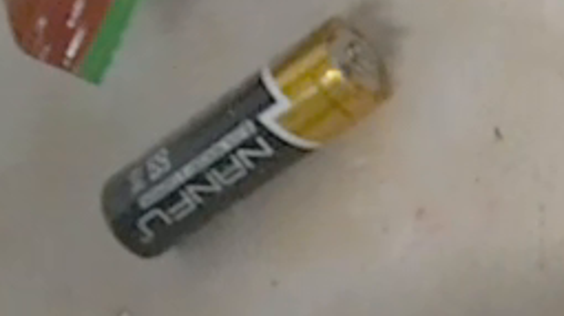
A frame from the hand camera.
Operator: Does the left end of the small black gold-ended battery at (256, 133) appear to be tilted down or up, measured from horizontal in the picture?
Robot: Down.
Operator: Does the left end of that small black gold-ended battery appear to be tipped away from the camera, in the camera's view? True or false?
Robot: True.
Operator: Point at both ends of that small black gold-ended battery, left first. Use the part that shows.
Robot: (112, 232) and (396, 38)
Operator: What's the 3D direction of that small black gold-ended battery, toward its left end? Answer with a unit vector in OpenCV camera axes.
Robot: (-0.74, 0.47, 0.48)
